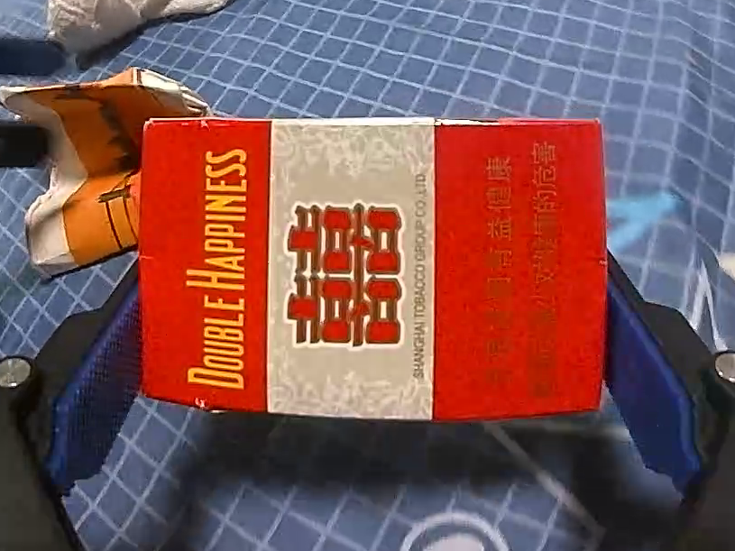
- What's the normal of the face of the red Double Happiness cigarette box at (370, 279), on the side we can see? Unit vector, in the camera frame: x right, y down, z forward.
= (-0.07, 0.06, -1.00)
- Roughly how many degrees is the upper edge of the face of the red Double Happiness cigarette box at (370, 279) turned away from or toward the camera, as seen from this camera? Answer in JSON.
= {"direction": "toward", "degrees": 4}
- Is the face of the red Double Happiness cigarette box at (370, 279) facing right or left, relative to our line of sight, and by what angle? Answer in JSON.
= {"direction": "left", "degrees": 4}
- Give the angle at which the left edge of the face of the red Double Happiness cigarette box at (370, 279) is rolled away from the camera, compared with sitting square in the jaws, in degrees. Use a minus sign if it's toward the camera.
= 3
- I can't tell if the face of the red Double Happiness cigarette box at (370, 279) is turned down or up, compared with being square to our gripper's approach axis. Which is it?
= up
